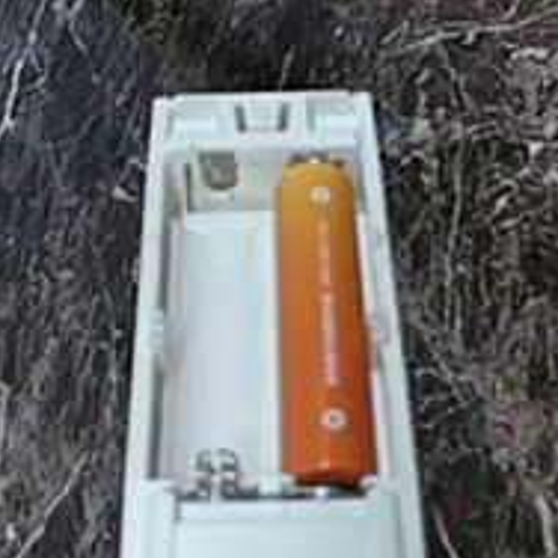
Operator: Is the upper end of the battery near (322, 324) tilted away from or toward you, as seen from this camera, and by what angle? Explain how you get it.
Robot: Ends: upper (310, 161); lower (334, 486)
Axis, lower to upper (right, down, forward): x=-0.03, y=-0.78, z=0.62
Result: away by 37 degrees
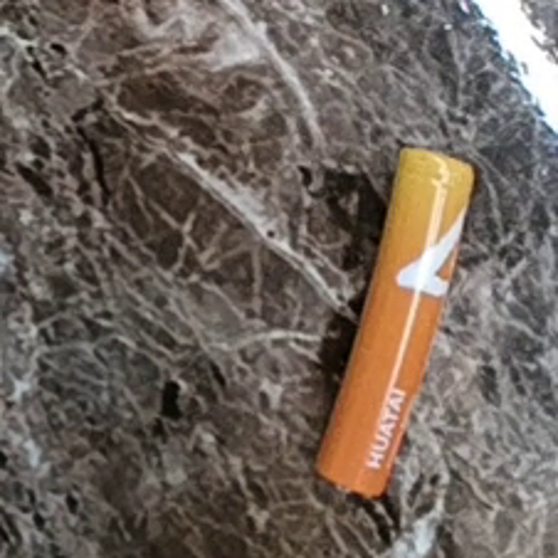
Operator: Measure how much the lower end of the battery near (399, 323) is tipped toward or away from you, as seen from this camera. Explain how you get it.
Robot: Ends: lower (345, 487); upper (439, 154)
Axis, upper to lower (right, down, forward): x=-0.27, y=0.96, z=0.10
Result: away by 6 degrees
